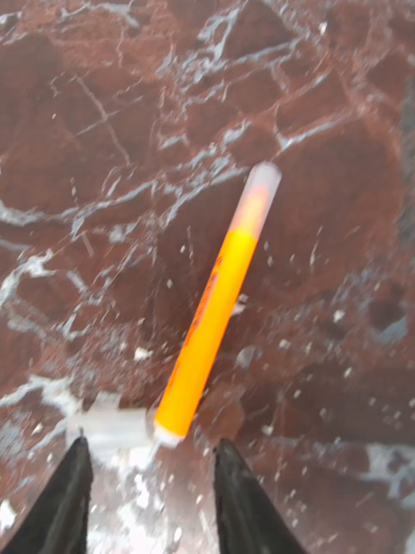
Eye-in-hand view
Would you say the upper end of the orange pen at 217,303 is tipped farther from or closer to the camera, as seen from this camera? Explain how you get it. Ends: upper 269,163; lower 164,445
Axis, lower to upper (right, down, forward): (0.37, -0.90, 0.22)
Result: farther
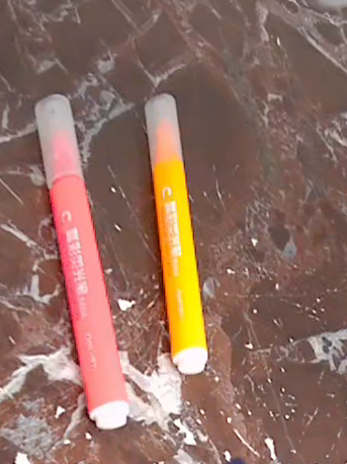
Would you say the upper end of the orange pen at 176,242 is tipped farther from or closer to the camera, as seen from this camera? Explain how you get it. Ends: upper 159,94; lower 192,374
Axis, lower to upper (right, down, forward): (-0.10, -0.80, 0.59)
Result: farther
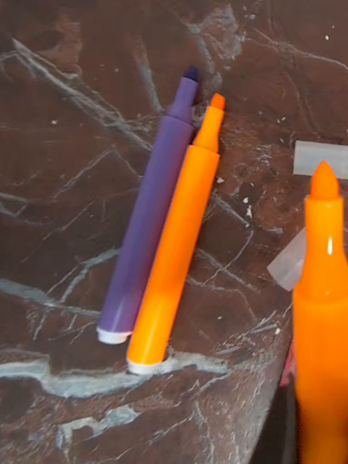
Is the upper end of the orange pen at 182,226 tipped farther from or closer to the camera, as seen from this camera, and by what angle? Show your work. Ends: upper 221,95; lower 139,374
Axis, lower to upper (right, down, forward): (0.27, -0.96, -0.09)
Result: 4 deg closer
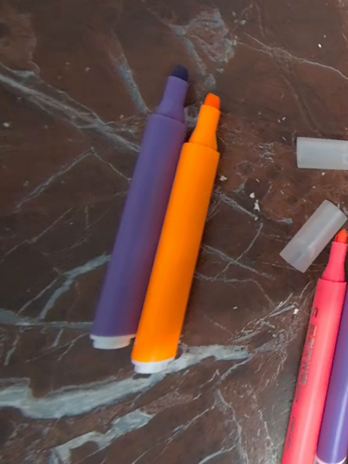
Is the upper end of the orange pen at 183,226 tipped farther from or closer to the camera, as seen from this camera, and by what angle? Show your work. Ends: upper 214,94; lower 149,373
Axis, lower to upper (right, down, forward): (0.18, -0.98, -0.01)
Result: 0 deg
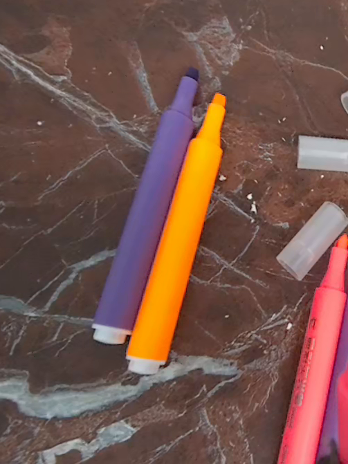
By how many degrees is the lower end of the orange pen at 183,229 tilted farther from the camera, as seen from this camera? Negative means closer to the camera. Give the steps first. Ends: lower 141,374; upper 221,94
Axis, upper to lower (right, down, forward): (-0.27, 0.95, -0.18)
Result: -12
